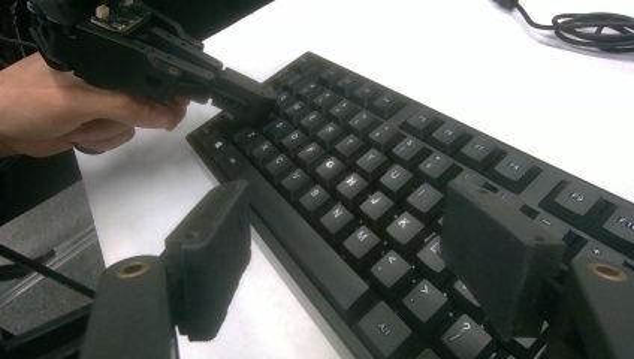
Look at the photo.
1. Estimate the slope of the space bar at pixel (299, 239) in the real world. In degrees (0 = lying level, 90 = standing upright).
1 degree
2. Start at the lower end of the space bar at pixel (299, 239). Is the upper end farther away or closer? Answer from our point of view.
farther away
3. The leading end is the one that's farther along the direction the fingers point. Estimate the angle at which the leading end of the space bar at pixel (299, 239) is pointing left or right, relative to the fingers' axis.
37 degrees left
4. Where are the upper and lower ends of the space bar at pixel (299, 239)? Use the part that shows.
(242, 173) and (360, 309)
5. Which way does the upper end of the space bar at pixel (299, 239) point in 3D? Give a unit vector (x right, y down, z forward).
(-0.58, -0.51, 0.63)
